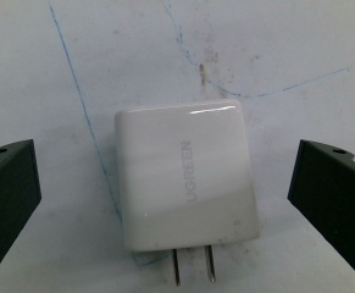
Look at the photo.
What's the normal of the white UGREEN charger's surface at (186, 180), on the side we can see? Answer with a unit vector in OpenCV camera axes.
[0.12, -0.14, -0.98]

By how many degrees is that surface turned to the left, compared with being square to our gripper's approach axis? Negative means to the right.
1

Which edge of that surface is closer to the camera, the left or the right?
the left edge

